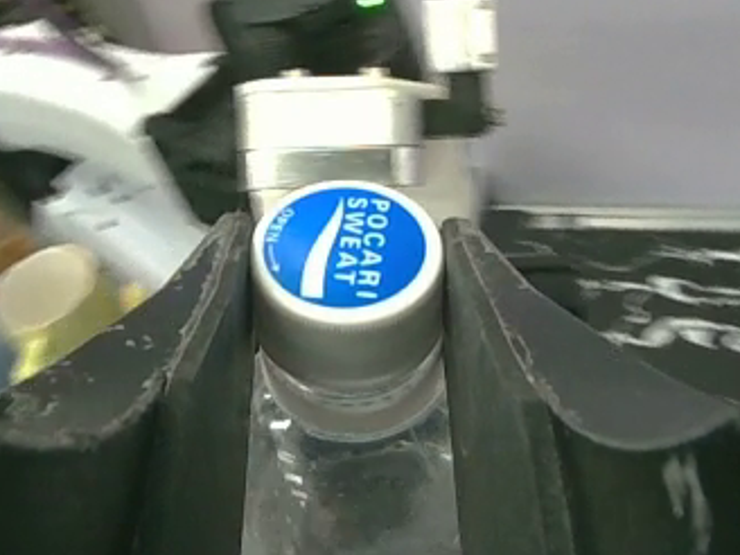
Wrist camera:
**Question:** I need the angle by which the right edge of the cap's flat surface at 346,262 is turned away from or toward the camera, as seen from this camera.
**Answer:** toward the camera by 2°

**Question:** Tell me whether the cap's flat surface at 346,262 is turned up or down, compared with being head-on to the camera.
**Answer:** up

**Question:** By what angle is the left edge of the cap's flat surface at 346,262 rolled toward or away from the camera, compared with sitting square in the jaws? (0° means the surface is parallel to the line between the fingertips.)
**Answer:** away from the camera by 1°

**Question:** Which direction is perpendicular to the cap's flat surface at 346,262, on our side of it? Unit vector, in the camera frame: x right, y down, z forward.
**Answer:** x=-0.01, y=-0.65, z=-0.76

